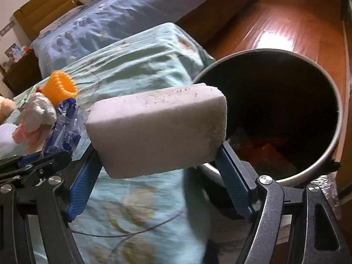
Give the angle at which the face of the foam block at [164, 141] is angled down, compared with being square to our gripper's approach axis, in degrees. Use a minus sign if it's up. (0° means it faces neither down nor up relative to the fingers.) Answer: 10
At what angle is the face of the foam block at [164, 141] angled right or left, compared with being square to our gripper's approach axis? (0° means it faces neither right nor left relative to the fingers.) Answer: 6 degrees right
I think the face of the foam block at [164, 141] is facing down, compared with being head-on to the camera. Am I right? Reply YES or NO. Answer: YES
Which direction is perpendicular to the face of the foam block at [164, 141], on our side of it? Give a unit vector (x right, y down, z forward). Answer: (0.19, 0.59, -0.79)
